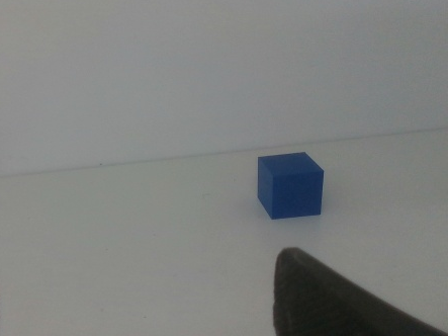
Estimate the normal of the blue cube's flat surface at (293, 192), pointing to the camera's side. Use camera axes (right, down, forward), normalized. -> x=0.23, y=0.45, z=-0.86
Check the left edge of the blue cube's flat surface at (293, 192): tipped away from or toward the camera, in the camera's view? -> toward
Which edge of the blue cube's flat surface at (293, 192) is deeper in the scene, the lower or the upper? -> lower
